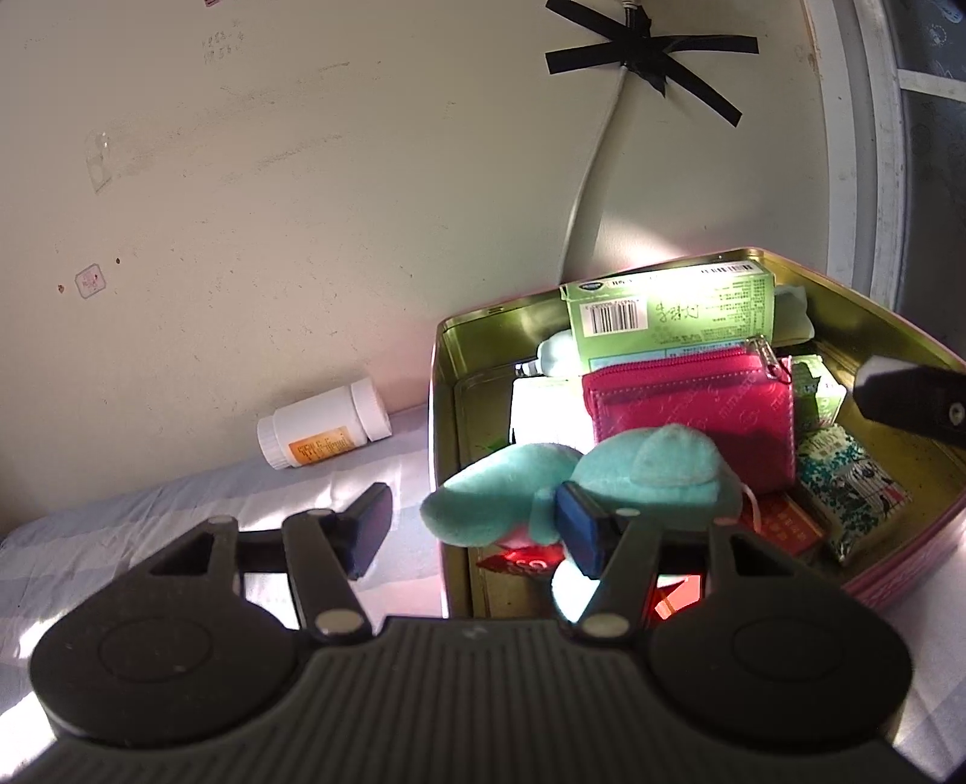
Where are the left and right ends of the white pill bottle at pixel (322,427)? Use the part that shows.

(260,450) and (385,405)

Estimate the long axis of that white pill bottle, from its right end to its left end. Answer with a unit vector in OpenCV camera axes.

x=-0.93, y=0.34, z=-0.15

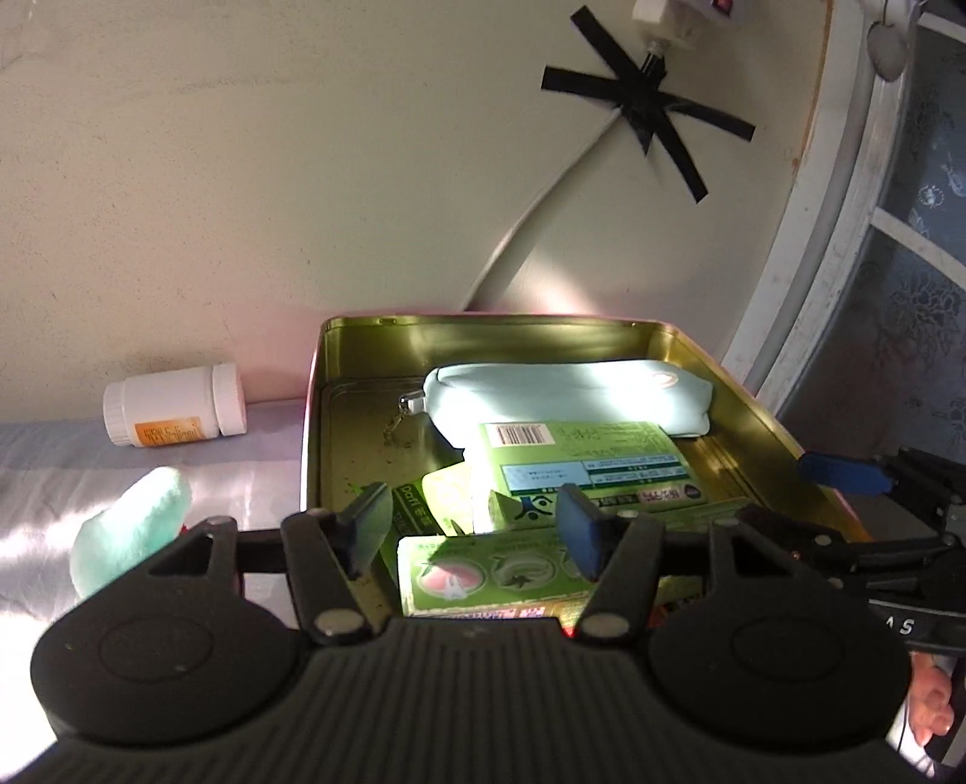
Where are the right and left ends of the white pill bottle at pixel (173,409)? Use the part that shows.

(244,396) and (103,422)

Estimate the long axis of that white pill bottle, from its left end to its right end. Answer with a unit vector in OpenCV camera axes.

x=0.88, y=-0.16, z=0.45

